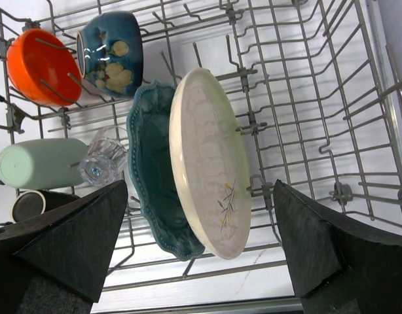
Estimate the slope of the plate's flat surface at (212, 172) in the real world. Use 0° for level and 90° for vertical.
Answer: 71°
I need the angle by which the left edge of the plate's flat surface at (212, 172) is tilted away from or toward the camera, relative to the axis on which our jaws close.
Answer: toward the camera by 63°
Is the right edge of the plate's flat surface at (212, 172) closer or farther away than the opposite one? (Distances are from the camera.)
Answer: farther away
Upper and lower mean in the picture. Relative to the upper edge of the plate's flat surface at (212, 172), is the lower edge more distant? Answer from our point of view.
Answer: no
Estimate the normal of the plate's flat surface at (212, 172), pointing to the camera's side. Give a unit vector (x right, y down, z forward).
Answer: x=0.87, y=-0.19, z=-0.45
